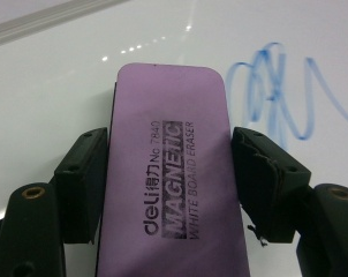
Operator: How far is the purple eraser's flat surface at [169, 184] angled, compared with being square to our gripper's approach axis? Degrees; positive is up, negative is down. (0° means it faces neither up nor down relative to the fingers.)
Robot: 43
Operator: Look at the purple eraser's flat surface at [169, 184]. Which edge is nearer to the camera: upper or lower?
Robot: lower
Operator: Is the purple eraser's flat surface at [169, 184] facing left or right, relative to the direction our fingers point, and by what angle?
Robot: right by 3°
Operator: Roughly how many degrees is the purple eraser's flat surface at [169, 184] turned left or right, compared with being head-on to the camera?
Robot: right by 8°
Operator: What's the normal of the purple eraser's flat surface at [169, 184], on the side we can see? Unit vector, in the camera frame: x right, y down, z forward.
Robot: x=0.14, y=-0.43, z=-0.89
